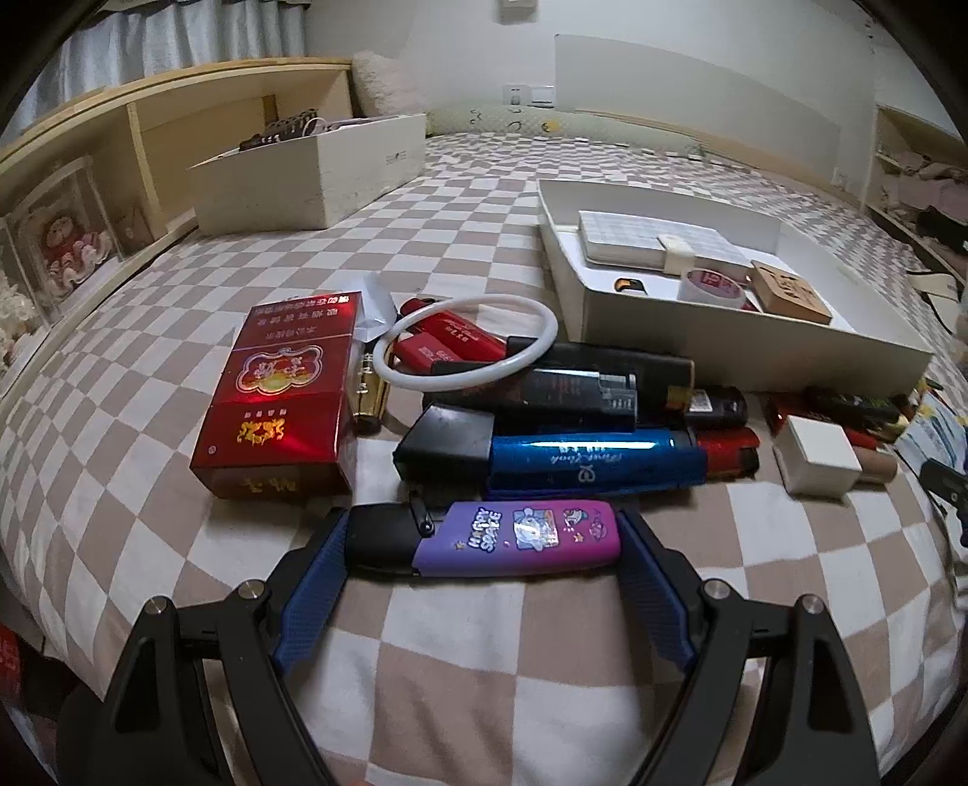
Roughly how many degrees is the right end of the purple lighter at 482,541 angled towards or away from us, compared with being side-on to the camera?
Away by 2 deg.
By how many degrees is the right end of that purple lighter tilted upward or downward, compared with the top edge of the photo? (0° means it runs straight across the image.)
Up by 1 deg.
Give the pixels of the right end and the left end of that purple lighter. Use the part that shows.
618,533 and 346,537
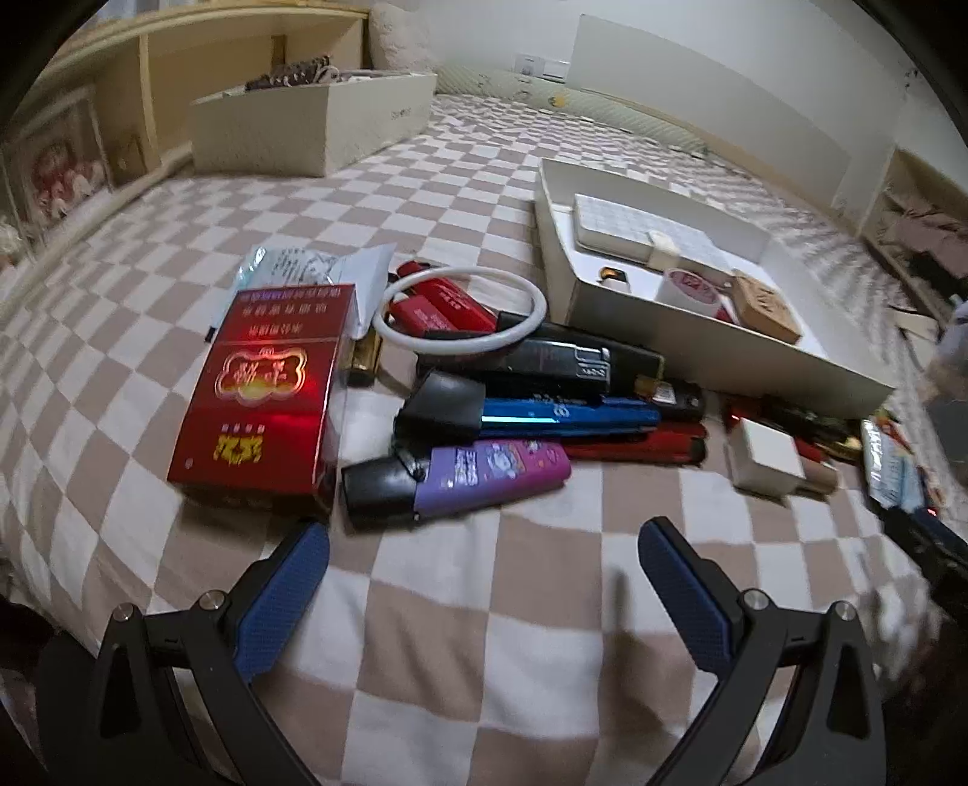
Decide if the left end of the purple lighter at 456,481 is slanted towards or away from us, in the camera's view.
Towards.
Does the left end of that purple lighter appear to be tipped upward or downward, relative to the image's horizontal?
Down.
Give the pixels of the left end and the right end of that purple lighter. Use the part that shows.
344,502 and 568,456
